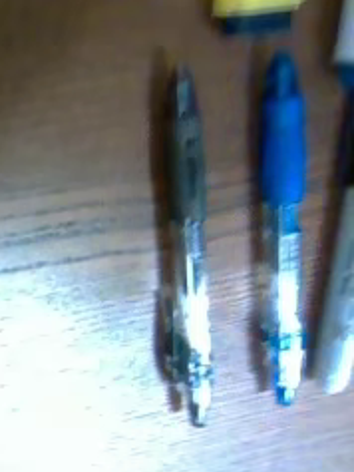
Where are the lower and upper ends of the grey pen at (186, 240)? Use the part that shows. (189, 422) and (184, 68)
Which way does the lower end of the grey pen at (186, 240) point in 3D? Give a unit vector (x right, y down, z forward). x=-0.02, y=0.91, z=0.41
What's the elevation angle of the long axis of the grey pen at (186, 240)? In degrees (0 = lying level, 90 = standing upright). 2 degrees
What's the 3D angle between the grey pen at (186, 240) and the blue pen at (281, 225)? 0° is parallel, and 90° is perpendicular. 2 degrees
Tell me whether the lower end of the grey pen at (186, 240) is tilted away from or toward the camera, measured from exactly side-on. Away from the camera
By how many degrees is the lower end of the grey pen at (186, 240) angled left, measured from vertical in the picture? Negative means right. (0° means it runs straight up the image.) -1
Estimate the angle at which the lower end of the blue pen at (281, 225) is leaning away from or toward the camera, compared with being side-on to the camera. Away from the camera by 25 degrees
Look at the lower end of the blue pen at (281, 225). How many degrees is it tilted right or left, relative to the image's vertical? 0 degrees
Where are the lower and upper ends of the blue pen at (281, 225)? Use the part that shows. (283, 404) and (280, 52)
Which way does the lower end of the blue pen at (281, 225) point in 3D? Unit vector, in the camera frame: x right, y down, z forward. x=0.01, y=0.91, z=0.42
